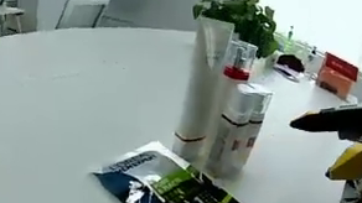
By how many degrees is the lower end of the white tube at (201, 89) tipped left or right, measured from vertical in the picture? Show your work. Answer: Ends: lower (184, 160); upper (214, 19)
Result: Left by 12°.
